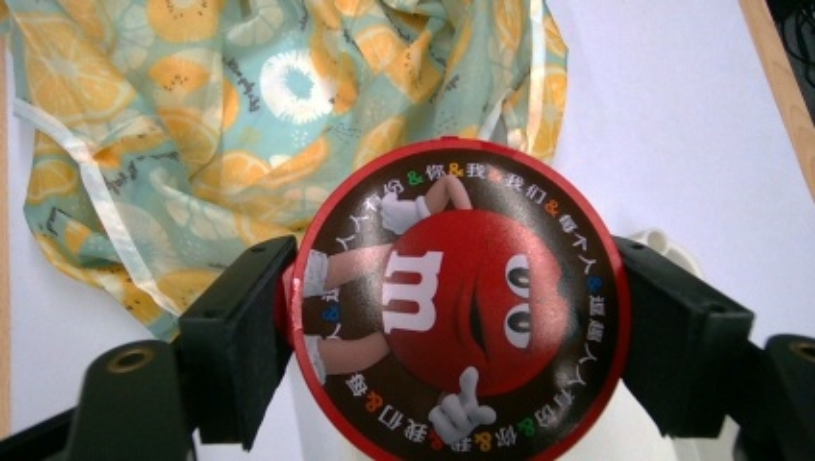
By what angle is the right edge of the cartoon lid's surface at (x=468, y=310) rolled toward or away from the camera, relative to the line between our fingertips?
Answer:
0°.
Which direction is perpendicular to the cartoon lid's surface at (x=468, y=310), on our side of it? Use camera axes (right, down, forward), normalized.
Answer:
[0.02, -0.08, -1.00]
